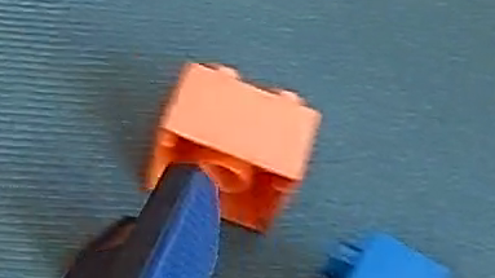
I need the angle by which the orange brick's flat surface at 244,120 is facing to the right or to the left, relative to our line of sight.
14 degrees right.
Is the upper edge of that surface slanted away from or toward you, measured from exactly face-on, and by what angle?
29 degrees away.
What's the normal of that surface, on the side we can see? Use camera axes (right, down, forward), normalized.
(0.21, -0.45, -0.87)
